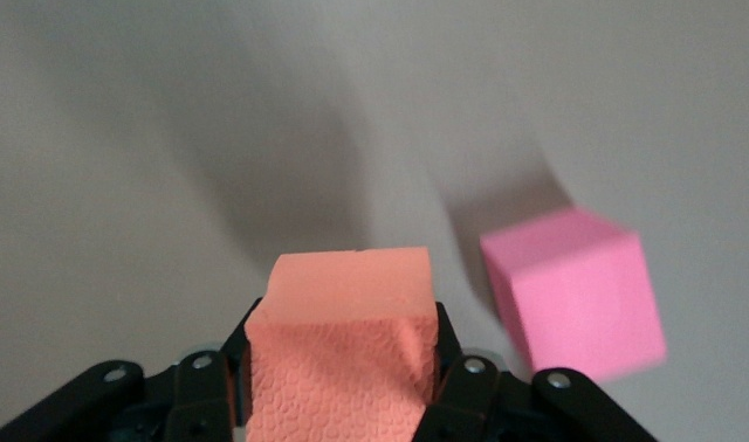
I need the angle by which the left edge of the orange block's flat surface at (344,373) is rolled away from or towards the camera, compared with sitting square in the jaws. Away from the camera by 1 degree
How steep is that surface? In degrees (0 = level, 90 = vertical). 11 degrees
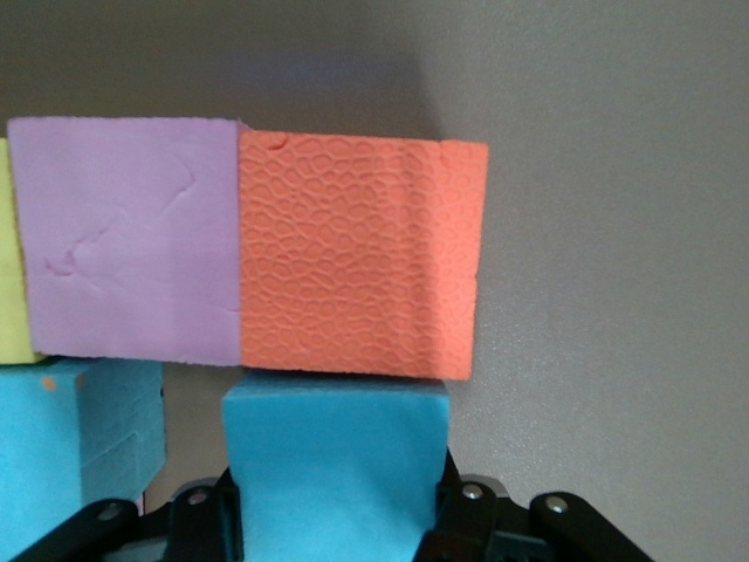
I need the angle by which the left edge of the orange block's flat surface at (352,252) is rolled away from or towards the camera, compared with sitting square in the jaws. Away from the camera by 5 degrees
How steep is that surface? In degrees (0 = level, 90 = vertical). 1 degree
